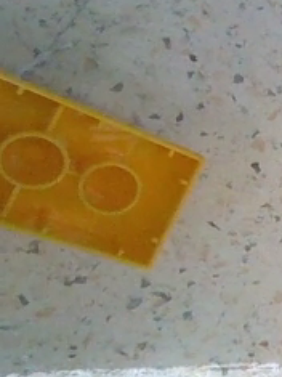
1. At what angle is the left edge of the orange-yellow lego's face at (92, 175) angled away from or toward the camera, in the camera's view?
0°
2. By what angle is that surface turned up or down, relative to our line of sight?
6° down
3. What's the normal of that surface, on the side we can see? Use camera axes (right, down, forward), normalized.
(0.06, 0.12, -0.99)
